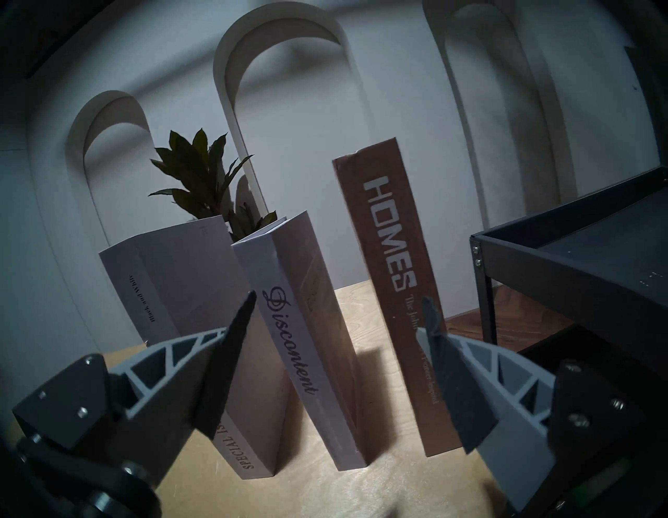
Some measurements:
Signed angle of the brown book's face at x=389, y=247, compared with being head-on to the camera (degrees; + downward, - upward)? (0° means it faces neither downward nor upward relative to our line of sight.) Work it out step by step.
Normal (right, down, forward): x=-0.02, y=0.28, z=-0.96
Result: 14
